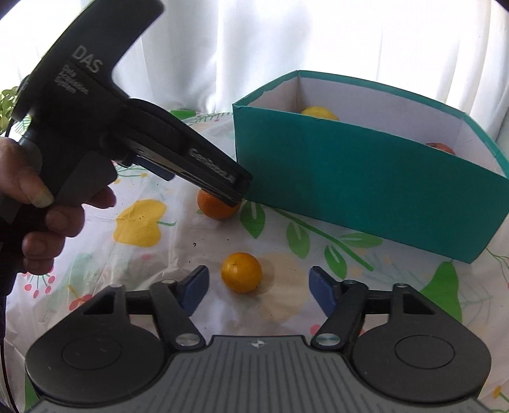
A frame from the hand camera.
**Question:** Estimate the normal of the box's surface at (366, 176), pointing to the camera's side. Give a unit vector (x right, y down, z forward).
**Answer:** [-0.42, 0.65, -0.63]

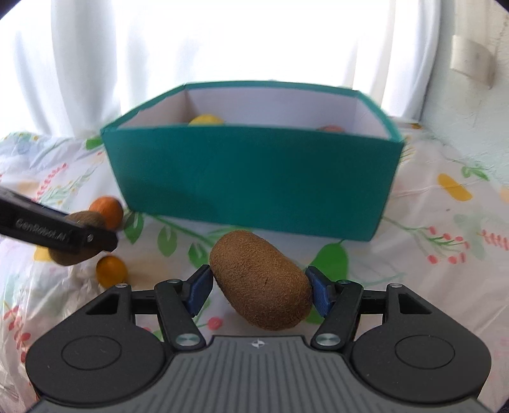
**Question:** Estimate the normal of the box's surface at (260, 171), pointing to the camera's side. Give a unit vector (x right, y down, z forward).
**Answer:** [-0.19, 0.65, -0.74]

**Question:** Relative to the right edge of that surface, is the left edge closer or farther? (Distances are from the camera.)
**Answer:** farther

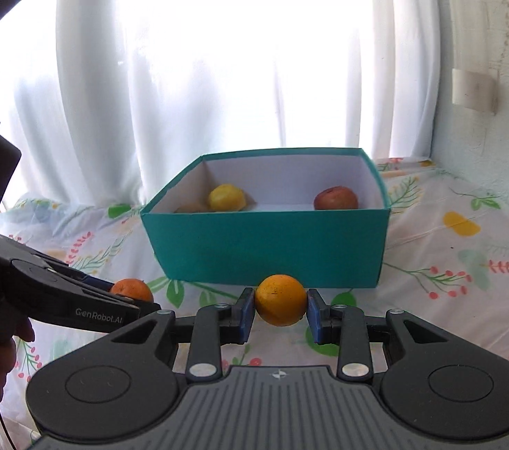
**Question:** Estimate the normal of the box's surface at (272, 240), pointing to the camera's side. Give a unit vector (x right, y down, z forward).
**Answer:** [-0.20, 0.57, -0.80]

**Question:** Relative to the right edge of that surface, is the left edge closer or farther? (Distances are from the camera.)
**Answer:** farther

